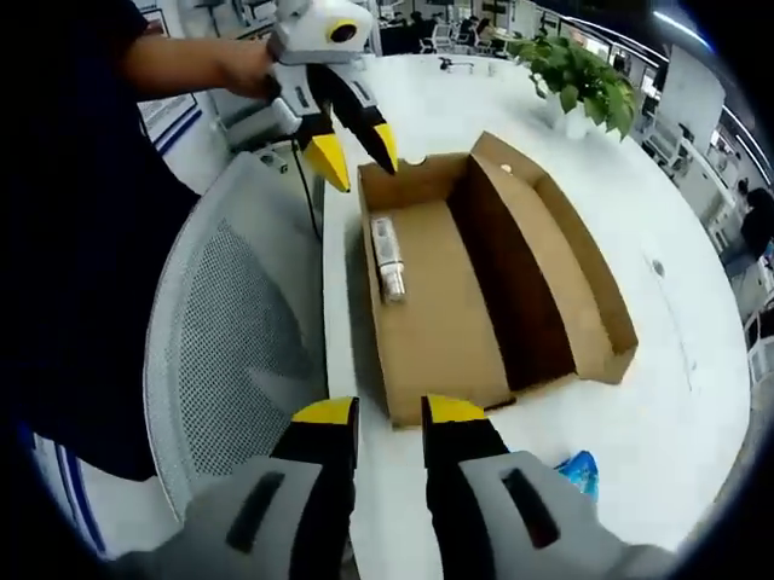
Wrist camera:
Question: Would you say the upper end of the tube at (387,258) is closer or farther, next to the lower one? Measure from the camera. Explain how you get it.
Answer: Ends: upper (379,216); lower (396,300)
Axis, lower to upper (right, down, forward): [-0.16, -0.90, 0.40]
Result: Farther

